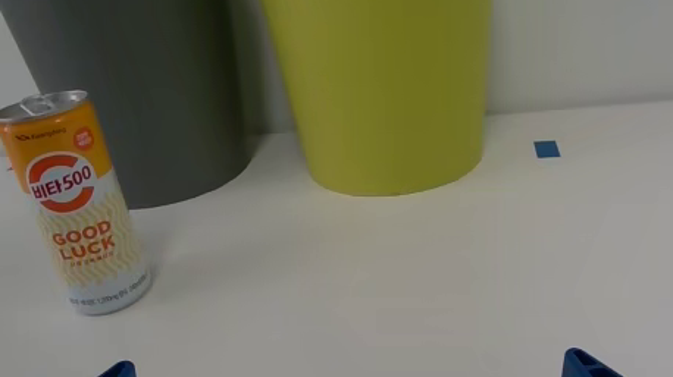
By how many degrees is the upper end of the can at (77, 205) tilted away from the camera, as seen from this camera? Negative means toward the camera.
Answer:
-21
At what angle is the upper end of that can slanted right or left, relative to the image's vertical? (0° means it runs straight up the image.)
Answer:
20° left
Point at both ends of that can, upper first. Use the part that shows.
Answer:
(37, 94) and (116, 310)
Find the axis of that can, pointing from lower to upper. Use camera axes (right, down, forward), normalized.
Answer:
[-0.13, -0.90, -0.42]
